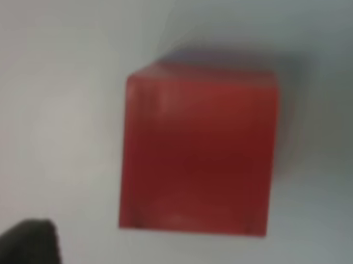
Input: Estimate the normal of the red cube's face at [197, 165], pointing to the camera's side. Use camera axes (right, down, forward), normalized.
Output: (-0.09, 0.16, -0.98)
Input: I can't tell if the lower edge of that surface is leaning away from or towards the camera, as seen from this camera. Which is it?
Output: away from the camera
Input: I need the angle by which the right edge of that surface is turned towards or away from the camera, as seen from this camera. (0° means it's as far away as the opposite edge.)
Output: 3° towards the camera
